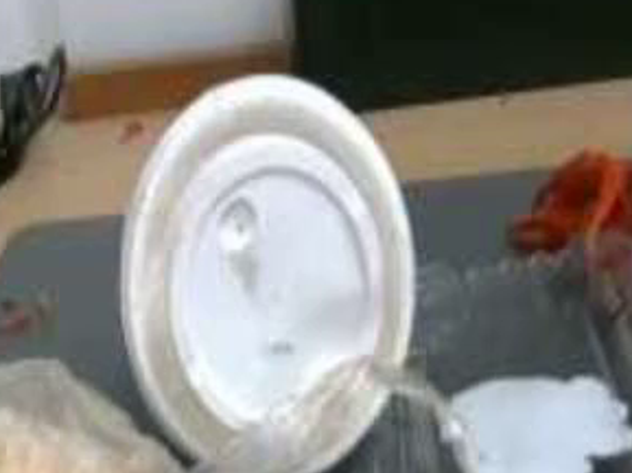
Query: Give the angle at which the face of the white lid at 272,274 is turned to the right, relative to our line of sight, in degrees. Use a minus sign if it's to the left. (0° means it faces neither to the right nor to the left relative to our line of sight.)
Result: 10
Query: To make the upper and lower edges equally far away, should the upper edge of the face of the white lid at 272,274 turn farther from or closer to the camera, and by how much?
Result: turn it closer to the camera by 2°
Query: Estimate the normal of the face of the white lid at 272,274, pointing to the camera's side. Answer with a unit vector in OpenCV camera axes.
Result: [0.21, -0.05, -0.98]
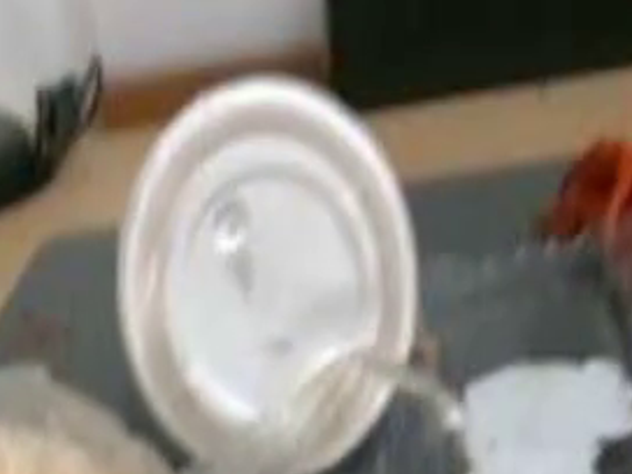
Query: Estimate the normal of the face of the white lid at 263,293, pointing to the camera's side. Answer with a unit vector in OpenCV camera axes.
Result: [0.13, -0.09, -0.99]
